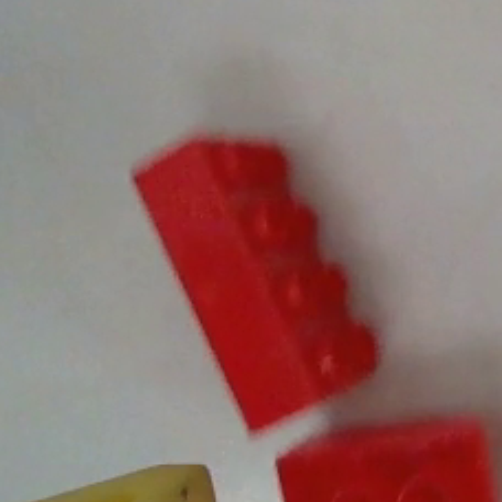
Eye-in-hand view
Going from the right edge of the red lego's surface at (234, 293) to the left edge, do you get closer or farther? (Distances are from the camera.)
farther

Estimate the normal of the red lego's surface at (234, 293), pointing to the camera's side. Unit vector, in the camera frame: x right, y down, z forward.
[-0.47, 0.08, -0.88]

